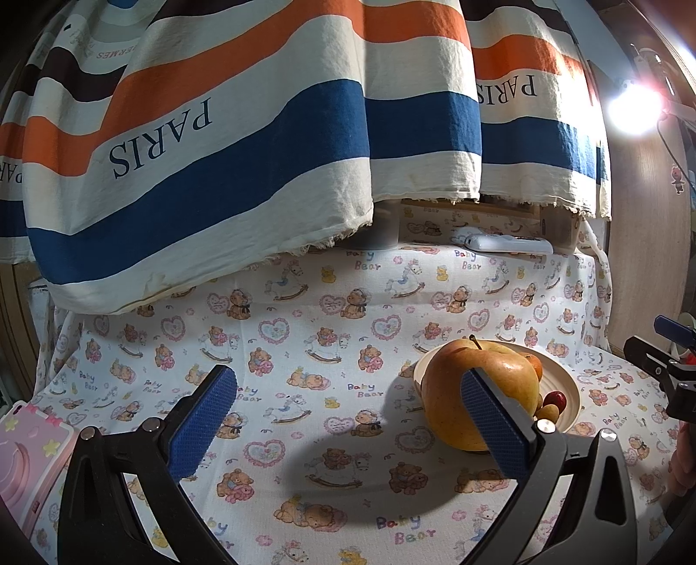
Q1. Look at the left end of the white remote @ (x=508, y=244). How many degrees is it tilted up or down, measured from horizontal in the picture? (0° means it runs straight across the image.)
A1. up by 3 deg

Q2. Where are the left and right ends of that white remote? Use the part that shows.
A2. (x=463, y=243) and (x=553, y=247)

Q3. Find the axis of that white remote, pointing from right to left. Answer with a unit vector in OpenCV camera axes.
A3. x=-1.00, y=0.02, z=0.04

